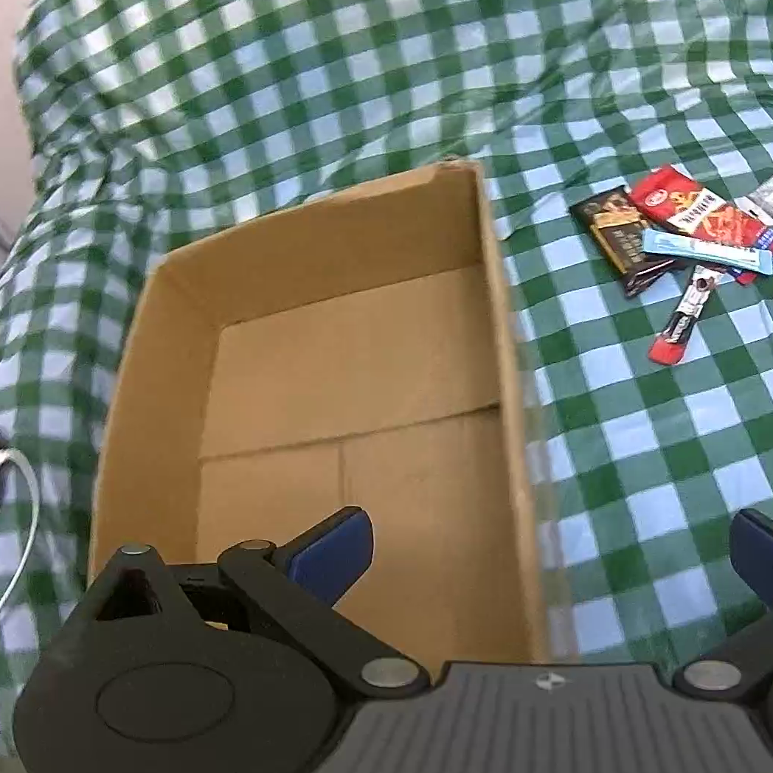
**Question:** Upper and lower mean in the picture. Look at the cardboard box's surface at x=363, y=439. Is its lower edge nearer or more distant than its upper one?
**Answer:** Nearer.

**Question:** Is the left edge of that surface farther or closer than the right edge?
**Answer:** Farther.

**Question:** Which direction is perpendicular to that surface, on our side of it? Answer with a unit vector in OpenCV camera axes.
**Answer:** [-0.38, -0.46, -0.80]

